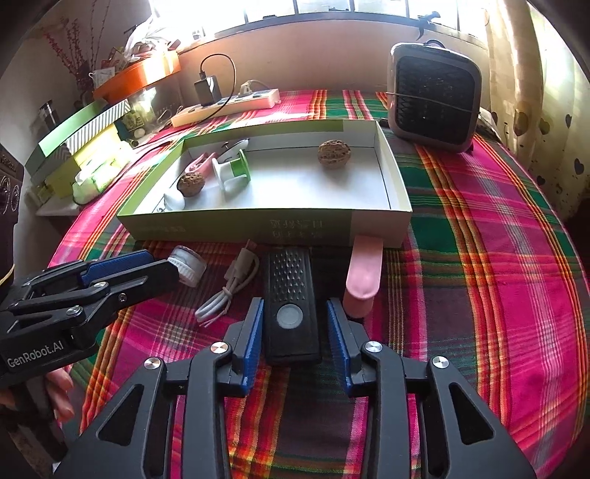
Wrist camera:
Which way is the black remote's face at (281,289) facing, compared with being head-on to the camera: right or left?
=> Left.
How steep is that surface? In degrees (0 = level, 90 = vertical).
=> 2 degrees.
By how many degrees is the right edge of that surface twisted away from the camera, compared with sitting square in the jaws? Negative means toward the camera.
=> -7
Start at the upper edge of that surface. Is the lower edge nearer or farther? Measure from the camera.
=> Nearer.
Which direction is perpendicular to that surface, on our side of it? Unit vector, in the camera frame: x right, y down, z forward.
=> x=-0.11, y=-0.61, z=-0.78
